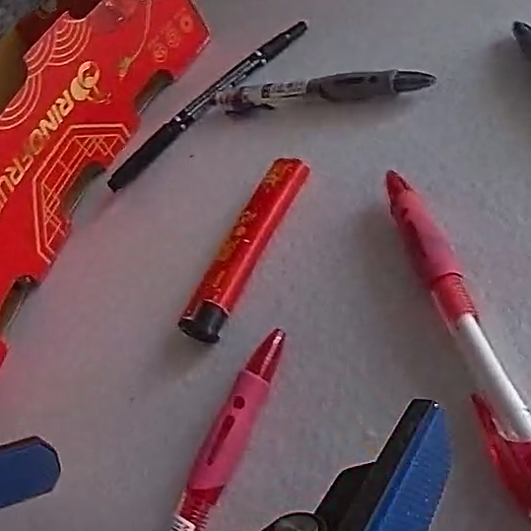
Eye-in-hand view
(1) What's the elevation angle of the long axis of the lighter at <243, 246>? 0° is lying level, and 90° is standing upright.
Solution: 2 deg
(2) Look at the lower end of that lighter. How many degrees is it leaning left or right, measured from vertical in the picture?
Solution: Left by 30 deg
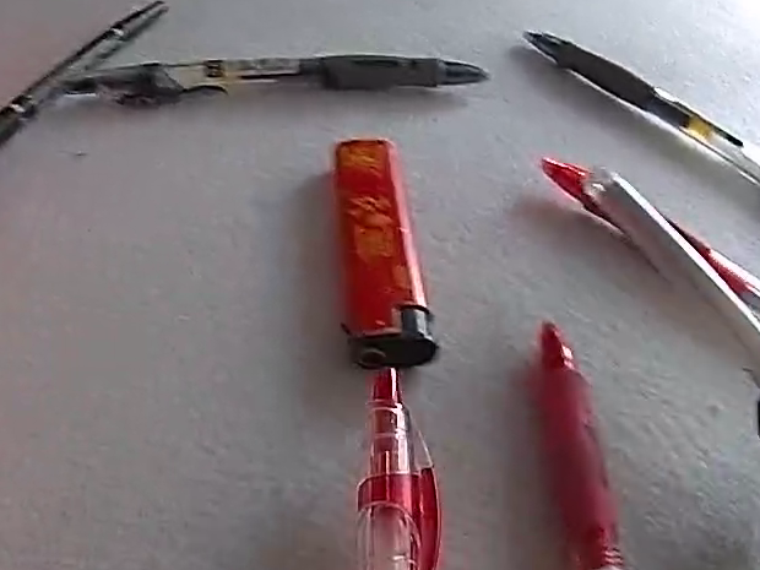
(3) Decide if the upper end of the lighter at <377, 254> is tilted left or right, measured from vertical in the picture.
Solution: Left
